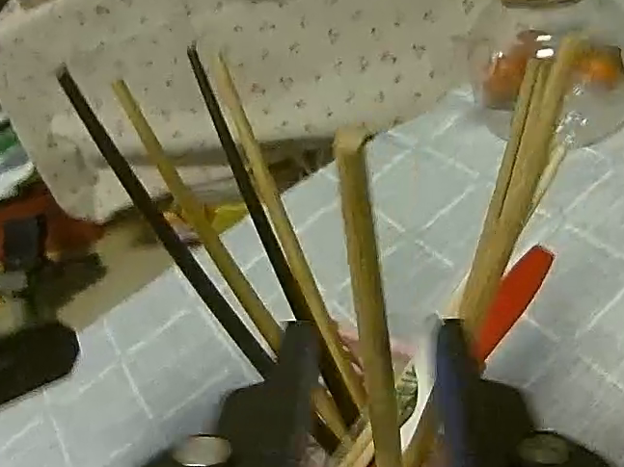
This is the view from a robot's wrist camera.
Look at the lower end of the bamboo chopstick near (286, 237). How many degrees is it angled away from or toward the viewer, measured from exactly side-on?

away from the viewer by 9 degrees

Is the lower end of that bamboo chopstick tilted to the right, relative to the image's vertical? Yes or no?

yes

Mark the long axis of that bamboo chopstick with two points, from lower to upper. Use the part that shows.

(364, 412) and (215, 58)

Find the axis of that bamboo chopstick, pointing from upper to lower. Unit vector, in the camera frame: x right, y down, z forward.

(0.38, 0.91, 0.15)

